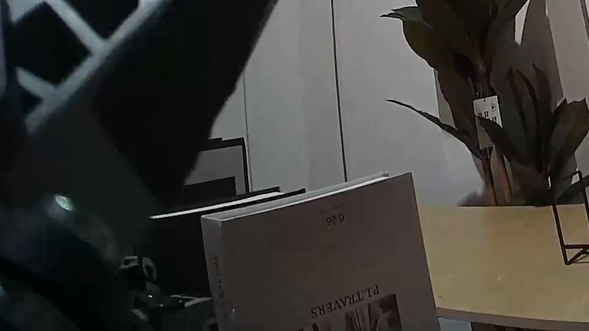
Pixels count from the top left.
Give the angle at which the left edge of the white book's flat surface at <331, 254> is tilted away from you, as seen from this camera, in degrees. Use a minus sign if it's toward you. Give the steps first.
Normal (right, down, forward): [0.52, 0.03, -0.85]
Result: -35
